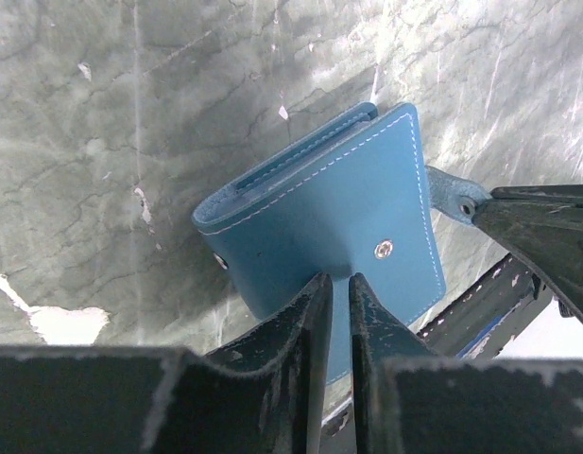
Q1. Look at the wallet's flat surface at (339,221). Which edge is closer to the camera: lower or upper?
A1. upper

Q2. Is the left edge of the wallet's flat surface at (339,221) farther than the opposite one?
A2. no

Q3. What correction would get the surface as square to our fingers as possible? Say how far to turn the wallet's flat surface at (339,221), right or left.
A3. turn it left by 37°

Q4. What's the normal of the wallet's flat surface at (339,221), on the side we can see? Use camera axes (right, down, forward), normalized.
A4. [0.47, 0.44, -0.76]

